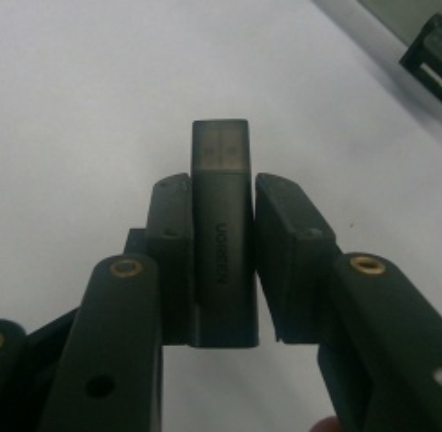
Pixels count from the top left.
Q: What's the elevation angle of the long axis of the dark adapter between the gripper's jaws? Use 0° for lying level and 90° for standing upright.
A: 1°
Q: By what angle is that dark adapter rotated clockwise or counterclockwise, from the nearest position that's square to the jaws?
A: CCW by 1°
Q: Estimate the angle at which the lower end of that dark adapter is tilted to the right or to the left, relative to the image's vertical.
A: right by 2°
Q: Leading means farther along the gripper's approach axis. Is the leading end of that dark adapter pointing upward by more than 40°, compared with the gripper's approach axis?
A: yes
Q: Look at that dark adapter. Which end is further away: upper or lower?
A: upper
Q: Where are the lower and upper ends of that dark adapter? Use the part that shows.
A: (x=227, y=346) and (x=220, y=120)
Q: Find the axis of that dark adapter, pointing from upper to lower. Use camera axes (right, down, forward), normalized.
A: (0.03, 0.98, -0.21)
